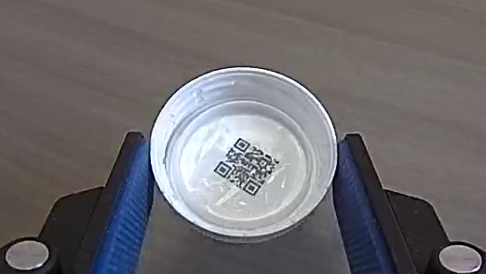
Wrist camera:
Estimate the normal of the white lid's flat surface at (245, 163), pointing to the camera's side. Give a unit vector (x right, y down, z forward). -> [-0.03, -0.41, -0.91]
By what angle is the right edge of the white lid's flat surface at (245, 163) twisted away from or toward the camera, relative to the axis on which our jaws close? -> toward by 2°
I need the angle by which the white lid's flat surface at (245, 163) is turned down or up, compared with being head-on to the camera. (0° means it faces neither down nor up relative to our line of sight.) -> up by 22°
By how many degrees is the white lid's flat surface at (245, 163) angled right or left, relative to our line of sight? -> left by 2°
